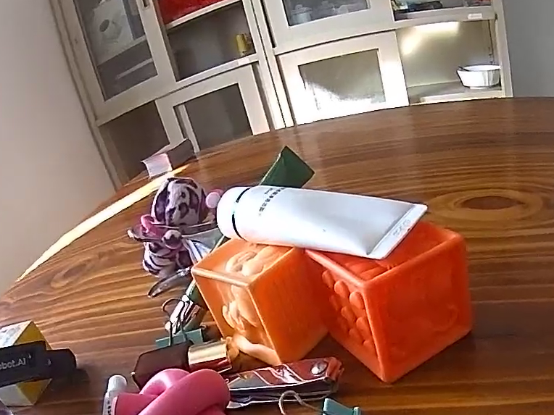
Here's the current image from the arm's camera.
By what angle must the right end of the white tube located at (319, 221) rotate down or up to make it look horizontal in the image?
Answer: Turn it up by 8 deg.
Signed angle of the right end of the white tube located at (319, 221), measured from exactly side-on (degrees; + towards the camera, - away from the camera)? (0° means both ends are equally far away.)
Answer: 32
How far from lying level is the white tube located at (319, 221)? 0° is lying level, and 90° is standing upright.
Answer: 8 deg.
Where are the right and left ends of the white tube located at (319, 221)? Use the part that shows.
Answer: (421, 237) and (217, 210)
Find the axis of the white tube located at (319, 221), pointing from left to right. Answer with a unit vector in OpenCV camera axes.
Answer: [0.80, 0.10, -0.59]
